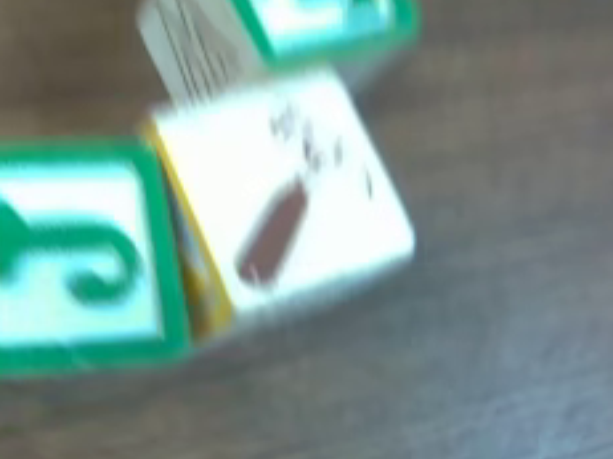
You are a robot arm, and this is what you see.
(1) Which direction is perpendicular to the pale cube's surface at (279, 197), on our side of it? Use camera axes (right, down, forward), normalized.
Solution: [0.41, -0.30, -0.86]
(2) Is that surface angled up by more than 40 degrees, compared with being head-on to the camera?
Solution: No.
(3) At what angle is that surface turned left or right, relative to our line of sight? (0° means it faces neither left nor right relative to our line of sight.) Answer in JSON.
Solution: {"direction": "right", "degrees": 24}
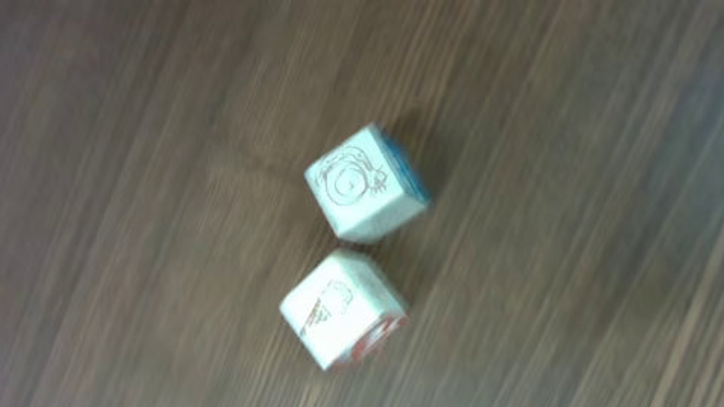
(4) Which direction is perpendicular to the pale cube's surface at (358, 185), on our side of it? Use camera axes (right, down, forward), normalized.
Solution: [-0.44, -0.19, -0.88]
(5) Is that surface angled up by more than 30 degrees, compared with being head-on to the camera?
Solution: No.
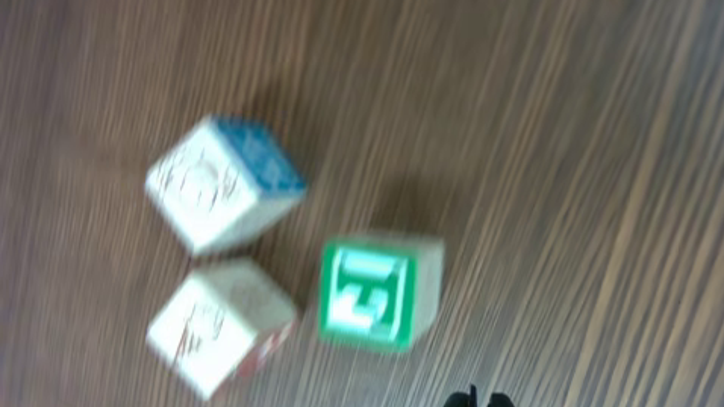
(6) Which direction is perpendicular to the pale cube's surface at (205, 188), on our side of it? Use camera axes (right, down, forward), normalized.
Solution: [-0.40, 0.05, -0.91]
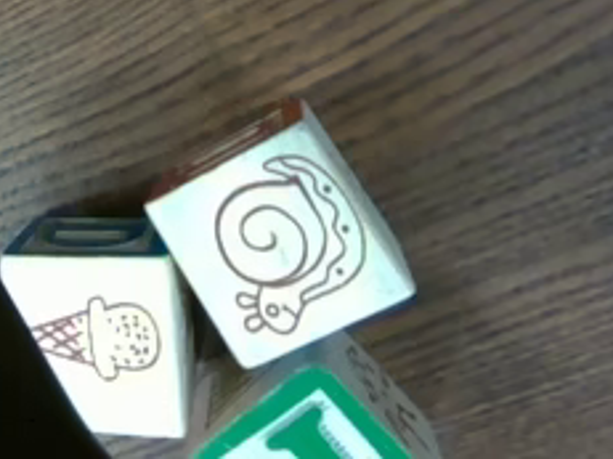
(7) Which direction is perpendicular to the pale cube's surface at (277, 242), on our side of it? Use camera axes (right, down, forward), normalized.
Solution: [0.00, 0.26, -0.96]
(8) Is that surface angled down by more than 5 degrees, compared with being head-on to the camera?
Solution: Yes.
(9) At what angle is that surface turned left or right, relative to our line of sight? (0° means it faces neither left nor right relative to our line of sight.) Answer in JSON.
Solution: {"direction": "left", "degrees": 2}
